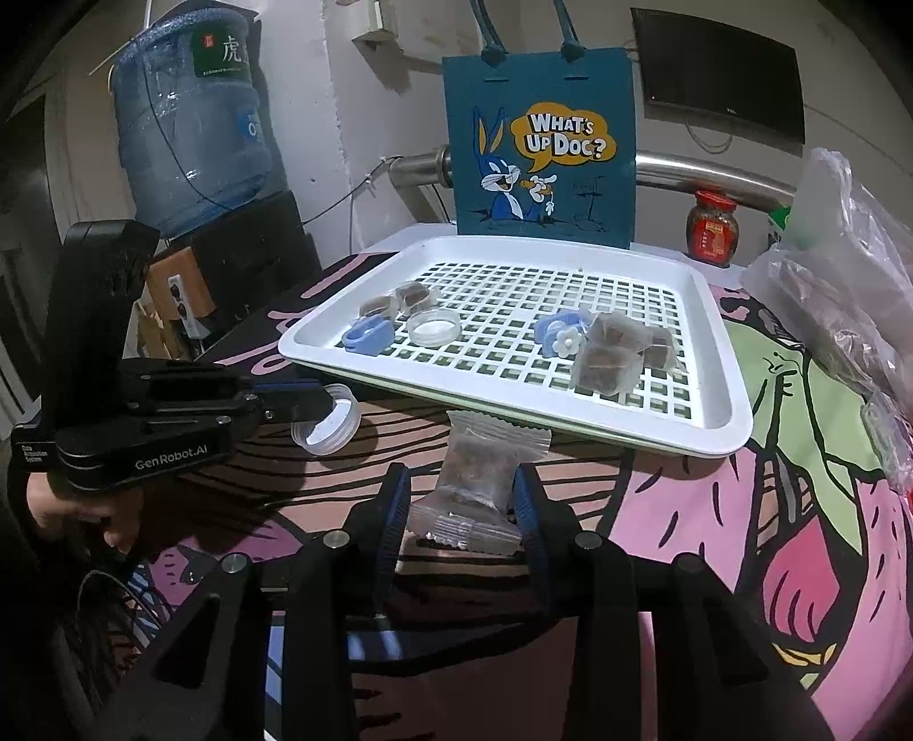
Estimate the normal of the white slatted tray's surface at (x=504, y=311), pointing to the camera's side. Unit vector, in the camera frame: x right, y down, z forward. x=-0.12, y=-0.79, z=-0.60
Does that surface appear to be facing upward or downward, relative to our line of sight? Upward.
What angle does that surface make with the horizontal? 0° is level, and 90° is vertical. 0 degrees.
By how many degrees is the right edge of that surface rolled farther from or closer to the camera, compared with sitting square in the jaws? Closer to the camera by 7 degrees.
